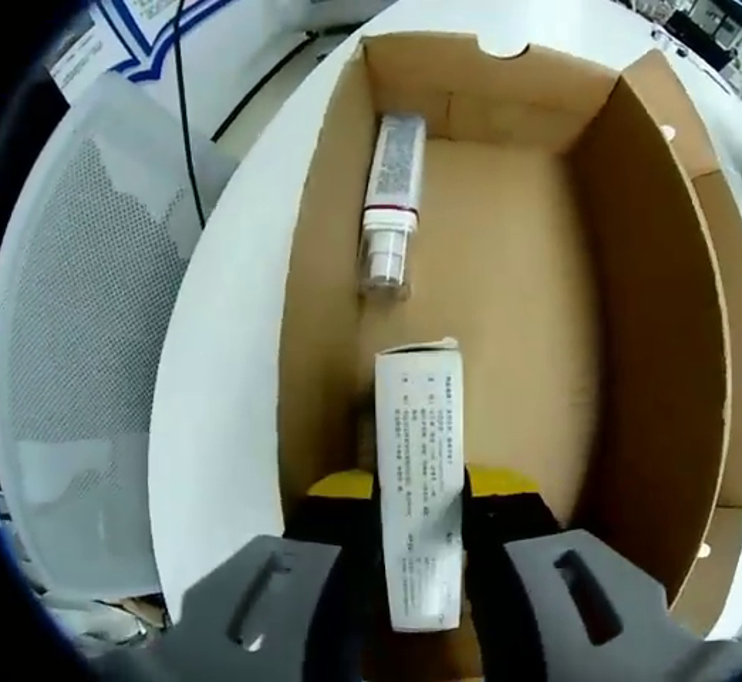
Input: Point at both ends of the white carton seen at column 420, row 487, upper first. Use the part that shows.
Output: column 418, row 338 and column 424, row 631
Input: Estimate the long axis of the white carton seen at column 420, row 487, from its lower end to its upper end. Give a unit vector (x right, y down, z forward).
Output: x=0.02, y=-0.97, z=0.23
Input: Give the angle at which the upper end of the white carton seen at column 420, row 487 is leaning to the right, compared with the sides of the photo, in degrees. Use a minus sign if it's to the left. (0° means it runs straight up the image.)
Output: -1
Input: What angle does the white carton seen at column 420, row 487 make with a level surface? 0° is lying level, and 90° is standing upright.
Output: 6°.
